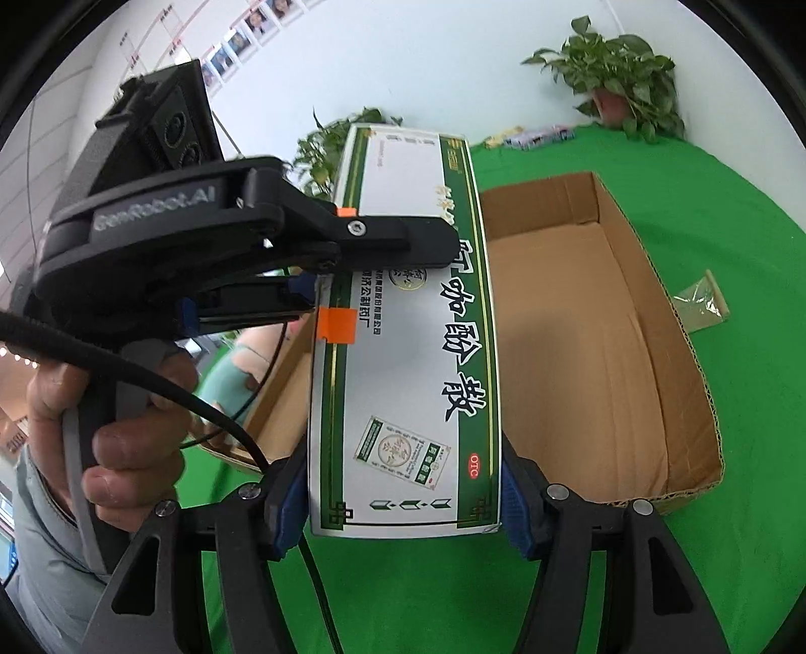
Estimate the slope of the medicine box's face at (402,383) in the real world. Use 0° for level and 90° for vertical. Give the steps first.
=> Normal (right, down, forward): (0.12, -0.30, -0.94)
Up: (-0.46, -0.66, -0.59)
Result: 45°
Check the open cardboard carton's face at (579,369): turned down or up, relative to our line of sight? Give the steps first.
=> Normal (right, down, forward): (-0.46, -0.67, -0.59)
Result: Up
